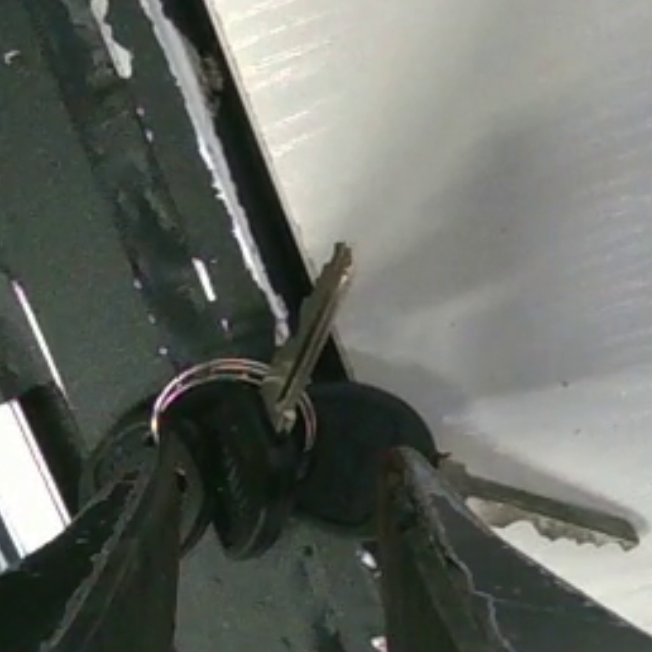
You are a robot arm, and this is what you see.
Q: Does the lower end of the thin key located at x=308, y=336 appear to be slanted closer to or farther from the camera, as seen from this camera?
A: Farther
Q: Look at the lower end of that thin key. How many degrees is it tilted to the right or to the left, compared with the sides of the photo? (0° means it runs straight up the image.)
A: 25° left
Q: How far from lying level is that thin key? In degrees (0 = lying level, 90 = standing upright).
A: 10°
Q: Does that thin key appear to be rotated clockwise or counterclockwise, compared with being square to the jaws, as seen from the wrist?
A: CW
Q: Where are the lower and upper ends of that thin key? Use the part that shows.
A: x=266, y=426 and x=349, y=245
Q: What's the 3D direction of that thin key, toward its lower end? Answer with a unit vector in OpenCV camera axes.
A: x=-0.41, y=0.89, z=0.18
